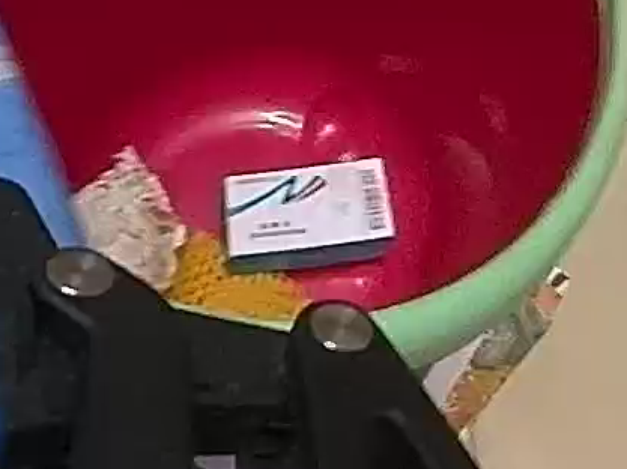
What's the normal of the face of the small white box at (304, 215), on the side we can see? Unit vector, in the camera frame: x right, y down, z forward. [0.15, -0.50, -0.85]
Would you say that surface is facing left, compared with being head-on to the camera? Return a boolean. False
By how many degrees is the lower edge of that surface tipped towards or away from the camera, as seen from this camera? 32° towards
